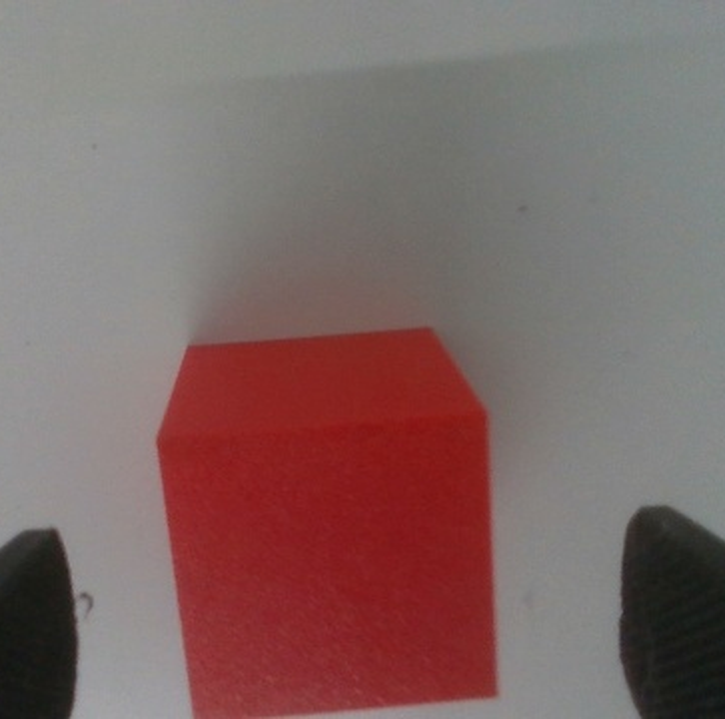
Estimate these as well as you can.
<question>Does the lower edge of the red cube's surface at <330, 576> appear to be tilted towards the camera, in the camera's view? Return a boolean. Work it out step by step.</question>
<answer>Normal (right, down, forward): (0.07, 0.22, -0.97)
Result: false</answer>
